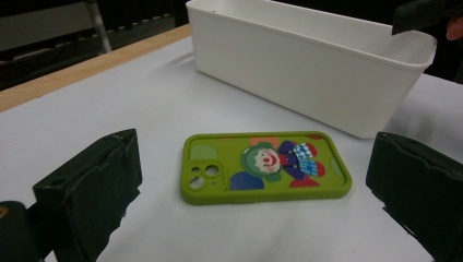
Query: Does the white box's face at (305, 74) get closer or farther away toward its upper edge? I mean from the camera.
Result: Closer
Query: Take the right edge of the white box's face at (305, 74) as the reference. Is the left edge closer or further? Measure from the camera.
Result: Further
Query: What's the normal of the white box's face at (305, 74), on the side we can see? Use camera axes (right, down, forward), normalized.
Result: (-0.59, 0.57, -0.57)
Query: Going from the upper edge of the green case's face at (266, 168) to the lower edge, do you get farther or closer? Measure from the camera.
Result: Closer
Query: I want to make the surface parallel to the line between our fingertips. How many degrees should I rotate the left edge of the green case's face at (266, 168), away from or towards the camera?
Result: Turn it away from the camera by 2 degrees
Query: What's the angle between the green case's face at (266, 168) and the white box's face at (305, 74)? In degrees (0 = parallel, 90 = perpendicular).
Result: 87 degrees
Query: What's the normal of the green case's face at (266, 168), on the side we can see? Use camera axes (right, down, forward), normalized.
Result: (0.04, -0.74, -0.67)
